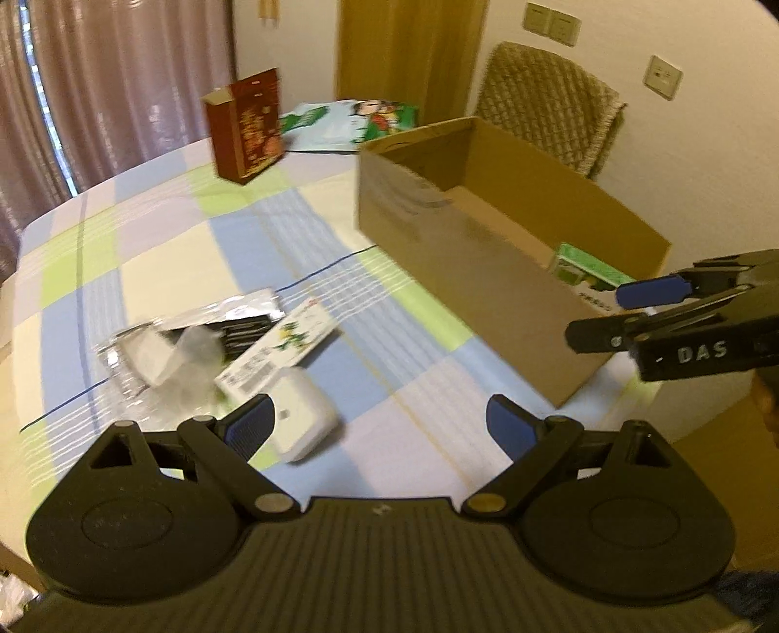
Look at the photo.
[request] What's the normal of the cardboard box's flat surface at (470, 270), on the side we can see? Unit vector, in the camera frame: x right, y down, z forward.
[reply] x=-0.76, y=0.49, z=-0.43
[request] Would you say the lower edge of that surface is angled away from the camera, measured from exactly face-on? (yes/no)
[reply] yes
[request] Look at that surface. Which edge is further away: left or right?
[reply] left
